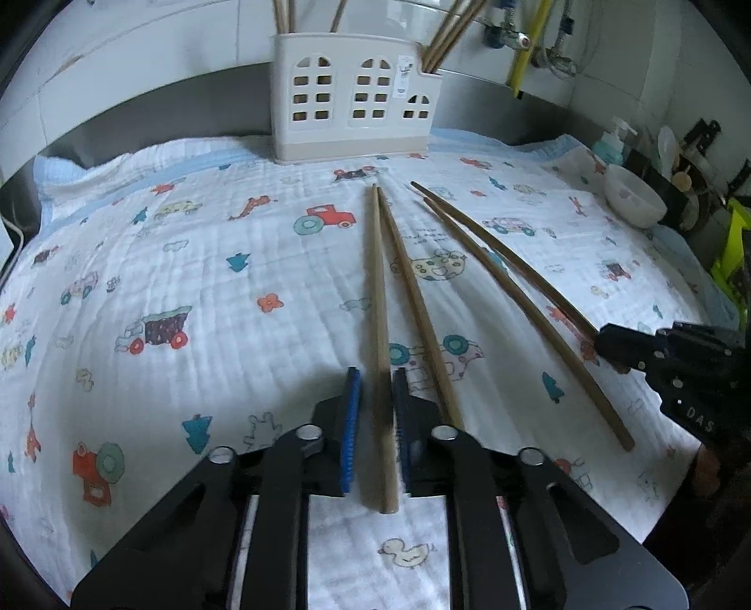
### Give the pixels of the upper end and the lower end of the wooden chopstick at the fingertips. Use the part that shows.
column 373, row 184 and column 389, row 513

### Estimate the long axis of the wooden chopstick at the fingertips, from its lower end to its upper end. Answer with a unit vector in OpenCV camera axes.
x=-0.03, y=-0.77, z=0.64

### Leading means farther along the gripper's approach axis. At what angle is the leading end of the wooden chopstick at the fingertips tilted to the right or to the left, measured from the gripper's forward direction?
left by 2°

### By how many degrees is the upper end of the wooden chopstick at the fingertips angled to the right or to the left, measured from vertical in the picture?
left by 3°

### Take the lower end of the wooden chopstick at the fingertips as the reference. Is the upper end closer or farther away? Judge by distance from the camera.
farther away

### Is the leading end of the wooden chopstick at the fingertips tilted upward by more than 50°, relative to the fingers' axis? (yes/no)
no

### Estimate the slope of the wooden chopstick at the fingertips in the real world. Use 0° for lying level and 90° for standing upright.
0°

